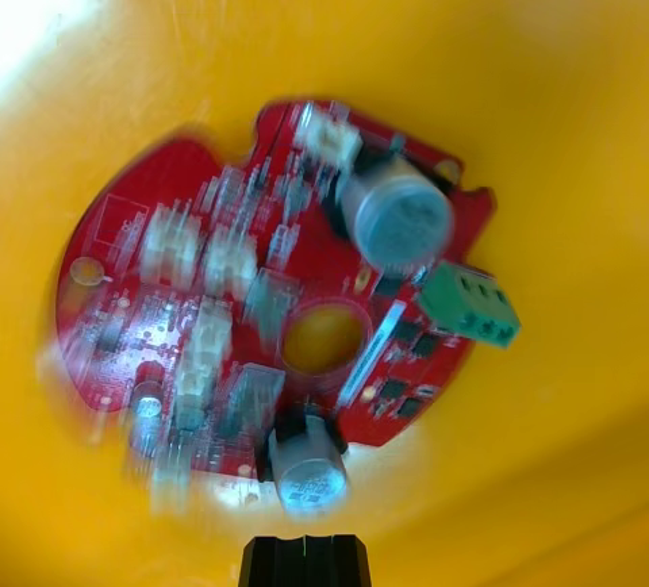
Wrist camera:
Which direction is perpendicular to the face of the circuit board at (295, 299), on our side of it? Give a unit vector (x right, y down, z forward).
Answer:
x=0.18, y=0.43, z=-0.88
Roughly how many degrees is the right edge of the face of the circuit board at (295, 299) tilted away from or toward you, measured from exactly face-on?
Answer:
9° away from me.
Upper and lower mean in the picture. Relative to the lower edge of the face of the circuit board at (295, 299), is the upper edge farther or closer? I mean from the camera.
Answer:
Closer.
